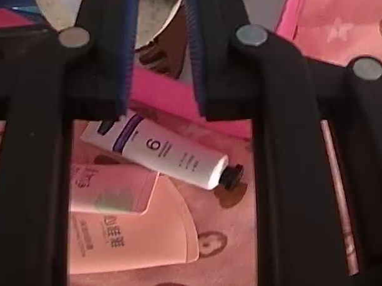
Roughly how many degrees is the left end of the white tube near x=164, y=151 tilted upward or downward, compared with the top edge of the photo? Up by 21°
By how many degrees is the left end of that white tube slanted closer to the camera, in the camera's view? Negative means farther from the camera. -26
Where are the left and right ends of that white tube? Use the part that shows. x=90, y=119 and x=240, y=177
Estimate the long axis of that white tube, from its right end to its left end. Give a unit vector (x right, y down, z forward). (-0.87, -0.33, 0.37)
